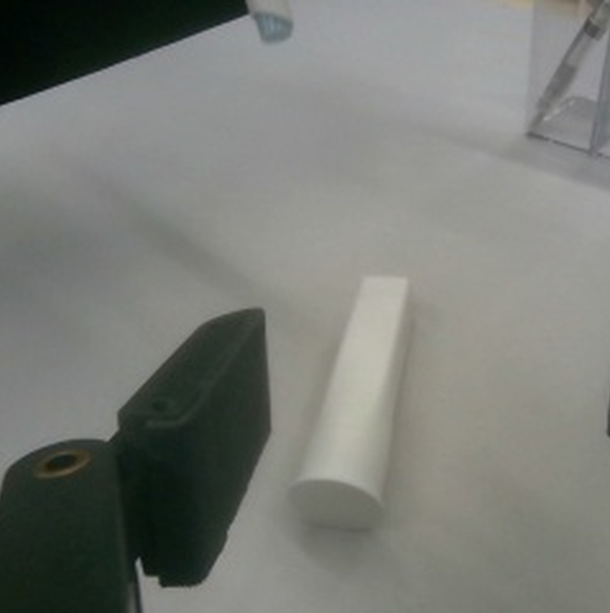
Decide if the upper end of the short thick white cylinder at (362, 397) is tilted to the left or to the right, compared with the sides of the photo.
Right.

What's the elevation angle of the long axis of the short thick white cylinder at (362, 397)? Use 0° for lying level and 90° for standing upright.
3°.

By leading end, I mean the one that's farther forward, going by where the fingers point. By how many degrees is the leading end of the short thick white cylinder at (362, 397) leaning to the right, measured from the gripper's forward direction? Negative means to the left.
9

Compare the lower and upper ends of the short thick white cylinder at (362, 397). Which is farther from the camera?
Upper.

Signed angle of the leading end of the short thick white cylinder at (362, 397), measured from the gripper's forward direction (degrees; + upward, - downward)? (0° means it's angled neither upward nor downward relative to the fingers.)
24

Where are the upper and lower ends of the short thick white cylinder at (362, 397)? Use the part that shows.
(390, 276) and (332, 526)

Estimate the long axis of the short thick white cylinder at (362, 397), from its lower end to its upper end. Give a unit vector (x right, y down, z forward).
[0.25, -0.67, 0.70]

